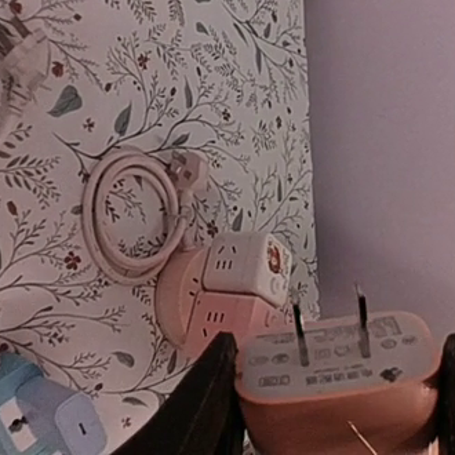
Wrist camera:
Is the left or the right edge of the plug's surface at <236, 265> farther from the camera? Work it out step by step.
Normal (right, down, forward): x=-0.50, y=-0.45, z=-0.74
Result: Left

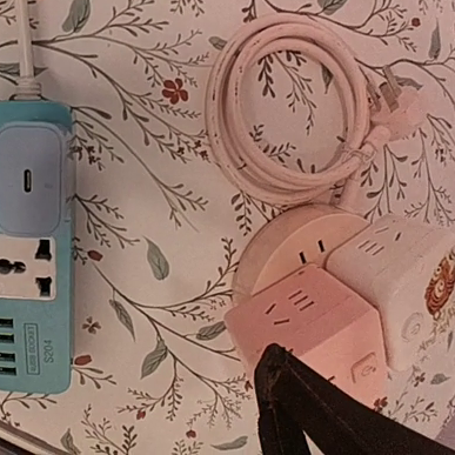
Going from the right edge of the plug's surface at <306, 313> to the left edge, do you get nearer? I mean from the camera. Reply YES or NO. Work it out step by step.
Normal (right, down, forward): x=-0.39, y=-0.83, z=-0.40
Result: NO

